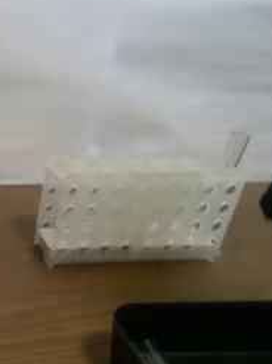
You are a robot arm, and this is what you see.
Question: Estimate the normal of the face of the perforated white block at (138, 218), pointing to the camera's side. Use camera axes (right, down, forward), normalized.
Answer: [0.44, 0.40, -0.80]

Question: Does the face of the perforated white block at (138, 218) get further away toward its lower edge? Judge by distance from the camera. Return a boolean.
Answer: true

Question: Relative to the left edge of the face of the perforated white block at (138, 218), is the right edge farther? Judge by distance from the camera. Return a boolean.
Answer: true

